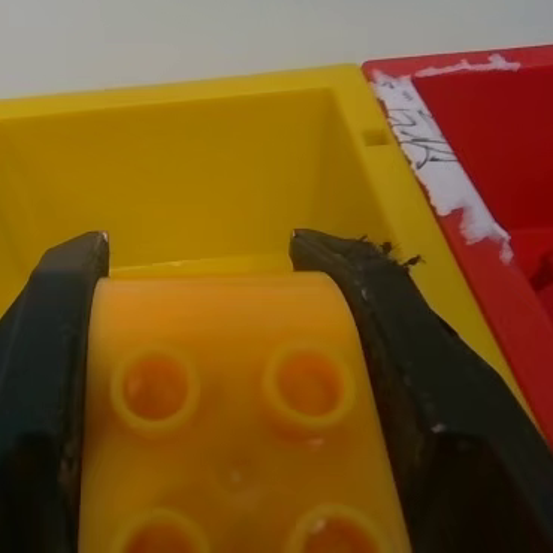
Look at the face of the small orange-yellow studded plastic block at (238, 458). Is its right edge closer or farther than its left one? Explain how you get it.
Normal (right, down, forward): [0.20, -0.42, -0.88]
Result: farther
